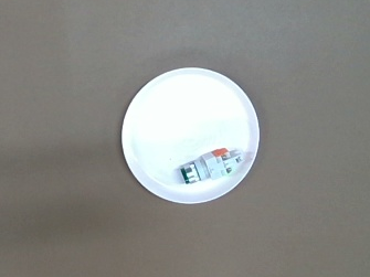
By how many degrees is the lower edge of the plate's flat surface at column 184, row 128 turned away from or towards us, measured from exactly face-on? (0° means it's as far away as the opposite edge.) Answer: away by 6°
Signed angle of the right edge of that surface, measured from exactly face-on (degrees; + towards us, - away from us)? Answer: -6
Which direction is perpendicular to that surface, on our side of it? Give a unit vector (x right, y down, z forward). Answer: (0.11, 0.13, -0.98)
